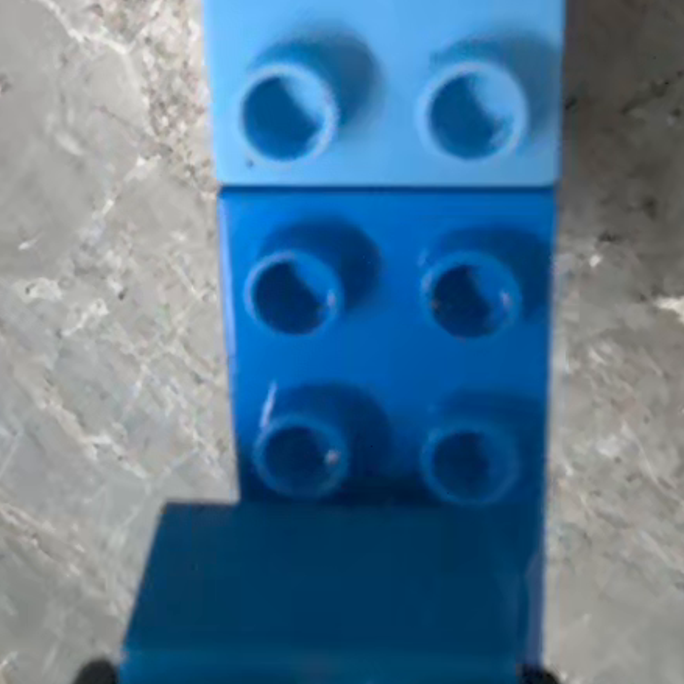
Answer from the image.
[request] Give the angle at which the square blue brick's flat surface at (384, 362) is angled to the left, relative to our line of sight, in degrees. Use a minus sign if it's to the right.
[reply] 4
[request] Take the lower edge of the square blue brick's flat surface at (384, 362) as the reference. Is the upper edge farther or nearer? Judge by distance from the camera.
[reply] Nearer
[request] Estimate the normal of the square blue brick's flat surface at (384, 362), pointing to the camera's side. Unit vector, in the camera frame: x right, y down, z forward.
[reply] x=-0.10, y=0.43, z=-0.90
